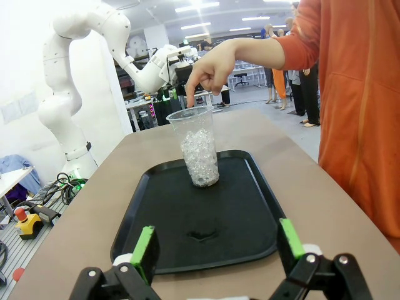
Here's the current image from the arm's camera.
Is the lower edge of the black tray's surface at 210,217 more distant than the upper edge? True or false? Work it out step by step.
Normal (right, down, forward): x=-0.23, y=-0.90, z=-0.36
Result: False

